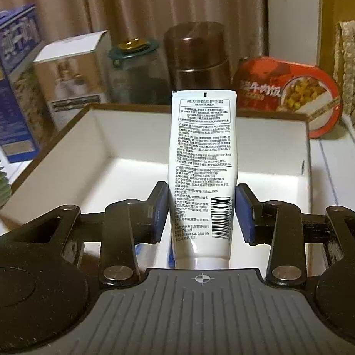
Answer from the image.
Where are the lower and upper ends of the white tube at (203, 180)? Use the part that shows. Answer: (206, 269) and (199, 90)
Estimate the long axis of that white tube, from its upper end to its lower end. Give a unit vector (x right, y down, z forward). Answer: x=0.00, y=0.95, z=-0.32
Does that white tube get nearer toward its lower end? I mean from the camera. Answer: Yes.
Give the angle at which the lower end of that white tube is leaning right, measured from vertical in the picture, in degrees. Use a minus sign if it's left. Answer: 2
